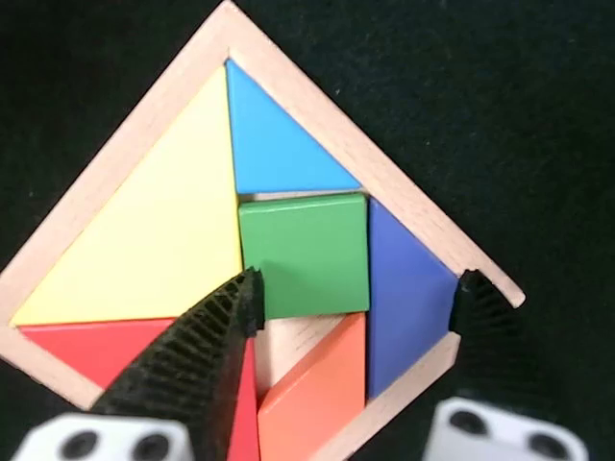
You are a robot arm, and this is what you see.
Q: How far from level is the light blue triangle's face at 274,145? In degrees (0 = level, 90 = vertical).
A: 2°
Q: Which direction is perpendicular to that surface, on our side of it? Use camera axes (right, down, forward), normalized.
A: (0.10, 0.29, -0.95)
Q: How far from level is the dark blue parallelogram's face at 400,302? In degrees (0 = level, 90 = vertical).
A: 2°
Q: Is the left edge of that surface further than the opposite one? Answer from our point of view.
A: no
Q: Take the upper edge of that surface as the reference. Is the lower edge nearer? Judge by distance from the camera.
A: no
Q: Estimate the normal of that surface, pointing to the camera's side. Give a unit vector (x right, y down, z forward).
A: (0.10, 0.28, -0.95)
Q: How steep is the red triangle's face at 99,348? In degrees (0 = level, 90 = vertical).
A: 3°
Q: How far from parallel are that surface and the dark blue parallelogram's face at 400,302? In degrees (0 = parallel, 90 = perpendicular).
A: 1°
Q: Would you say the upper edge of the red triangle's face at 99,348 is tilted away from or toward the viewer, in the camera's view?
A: toward
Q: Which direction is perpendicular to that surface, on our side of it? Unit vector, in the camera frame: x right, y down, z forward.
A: (0.09, 0.30, -0.95)
